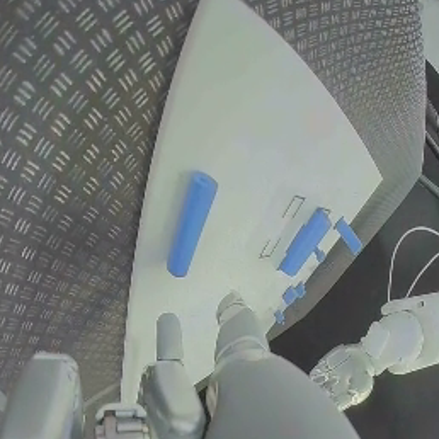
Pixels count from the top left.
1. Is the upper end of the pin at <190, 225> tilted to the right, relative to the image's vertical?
yes
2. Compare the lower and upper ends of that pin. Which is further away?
lower
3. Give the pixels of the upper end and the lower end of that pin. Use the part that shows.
<207, 174> and <175, 276>
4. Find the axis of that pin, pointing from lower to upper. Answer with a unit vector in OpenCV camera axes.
(0.39, -0.78, -0.49)
